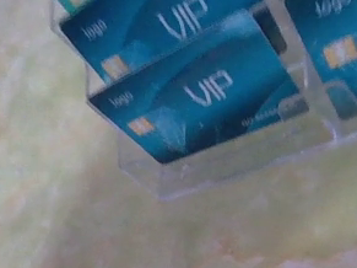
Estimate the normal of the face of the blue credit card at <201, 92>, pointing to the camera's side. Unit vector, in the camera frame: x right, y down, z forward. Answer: [-0.16, 0.75, -0.64]
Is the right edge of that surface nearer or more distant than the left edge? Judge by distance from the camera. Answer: Nearer.
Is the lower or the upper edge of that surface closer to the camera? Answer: The upper edge.
